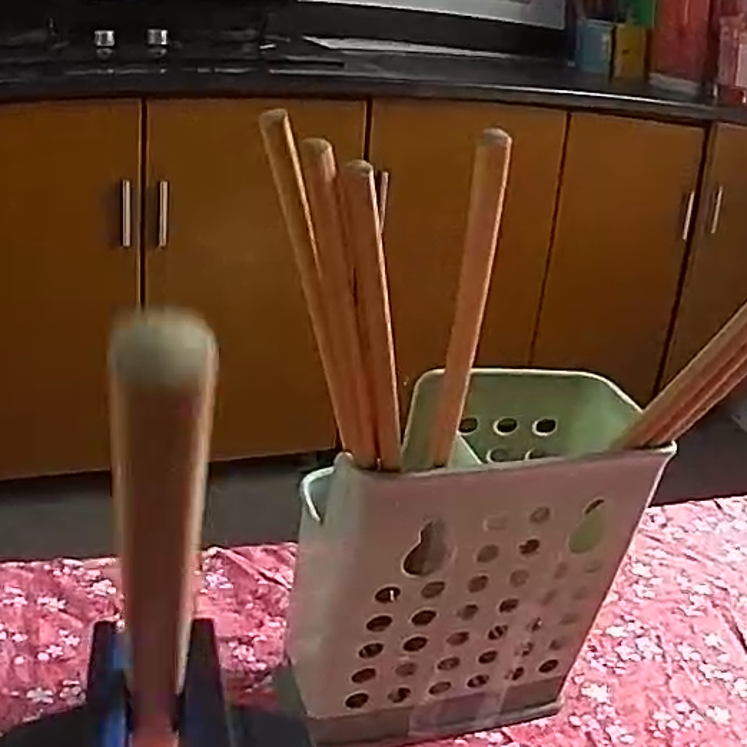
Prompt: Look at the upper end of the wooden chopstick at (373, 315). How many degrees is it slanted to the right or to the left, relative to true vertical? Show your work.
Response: Ends: upper (349, 160); lower (392, 470)
Axis, lower to upper (right, down, forward): x=-0.09, y=-0.63, z=-0.77
Up: x=0.14, y=-0.90, z=-0.42
Result: 12 degrees left

